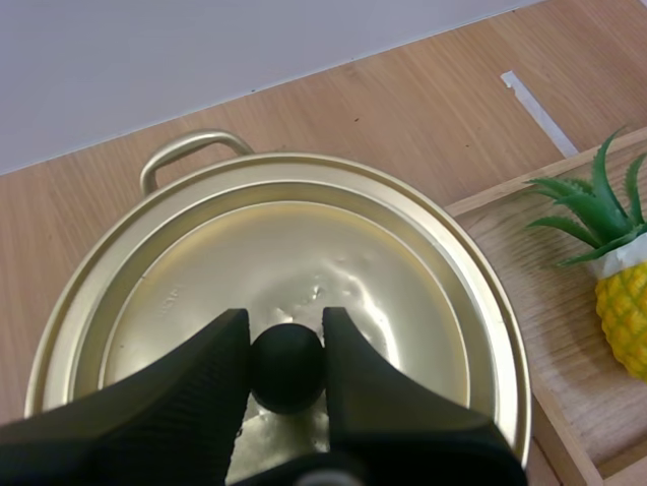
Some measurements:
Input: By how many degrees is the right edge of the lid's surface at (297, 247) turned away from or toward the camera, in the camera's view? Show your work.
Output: Normal (right, down, forward): x=-0.03, y=-0.28, z=-0.96
Result: toward the camera by 6 degrees
